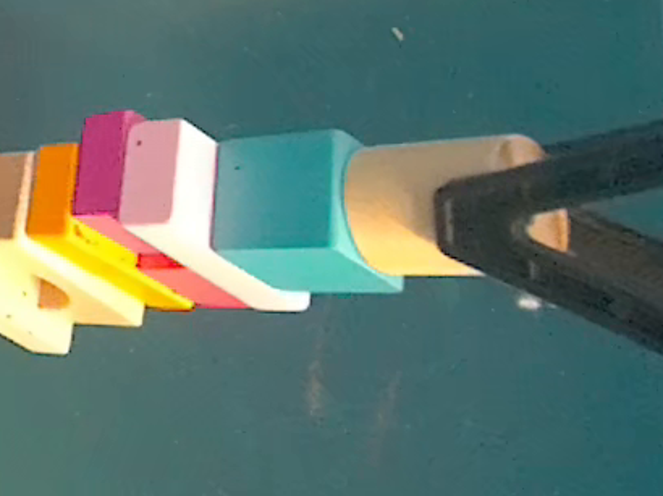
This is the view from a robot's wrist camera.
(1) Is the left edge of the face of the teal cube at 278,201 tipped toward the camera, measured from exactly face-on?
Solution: nope
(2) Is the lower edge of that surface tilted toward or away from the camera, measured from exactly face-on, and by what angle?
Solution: 24 degrees toward
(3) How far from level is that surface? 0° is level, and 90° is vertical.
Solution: 85 degrees
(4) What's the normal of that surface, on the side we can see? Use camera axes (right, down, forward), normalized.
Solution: (-0.35, -0.36, -0.86)
